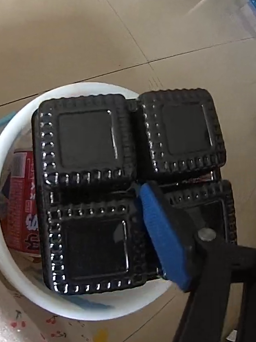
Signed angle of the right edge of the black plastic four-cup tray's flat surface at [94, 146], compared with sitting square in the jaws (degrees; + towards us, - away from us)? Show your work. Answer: Normal (right, down, forward): (0.21, -0.10, -0.97)
Line between the fingertips: (0.97, -0.02, 0.25)
Result: 2
